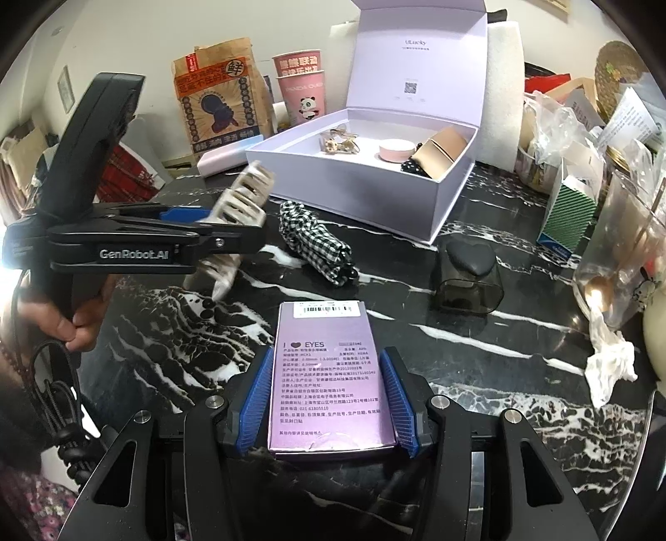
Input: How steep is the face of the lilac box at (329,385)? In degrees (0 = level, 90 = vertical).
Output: 12 degrees
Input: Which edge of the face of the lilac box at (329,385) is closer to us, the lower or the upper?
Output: lower
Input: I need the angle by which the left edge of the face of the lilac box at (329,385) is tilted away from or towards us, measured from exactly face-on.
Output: towards by 1 degree
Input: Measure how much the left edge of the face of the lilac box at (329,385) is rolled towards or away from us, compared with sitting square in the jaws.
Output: 0 degrees
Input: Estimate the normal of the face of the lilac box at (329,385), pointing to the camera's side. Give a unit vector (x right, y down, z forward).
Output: [0.02, -0.81, -0.59]
